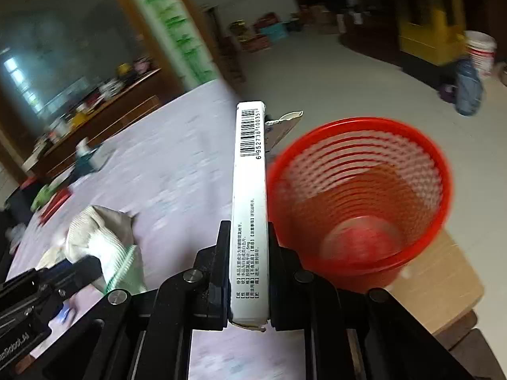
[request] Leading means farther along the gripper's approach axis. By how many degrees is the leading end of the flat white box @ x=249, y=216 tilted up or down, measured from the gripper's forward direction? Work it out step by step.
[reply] Ends: upper x=251, y=101; lower x=245, y=331
Axis, lower to upper (right, down, forward): x=0.01, y=-0.86, z=0.51
Fingers: x=-0.04, y=-0.35, z=0.93
Result: up by 39°
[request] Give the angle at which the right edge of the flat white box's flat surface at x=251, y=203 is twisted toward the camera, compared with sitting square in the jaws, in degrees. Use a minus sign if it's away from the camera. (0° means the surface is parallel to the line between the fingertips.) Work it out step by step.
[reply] Normal (right, down, forward): x=-0.07, y=-0.50, z=-0.86
Line between the fingertips: x=1.00, y=0.00, z=0.05
Result: 7
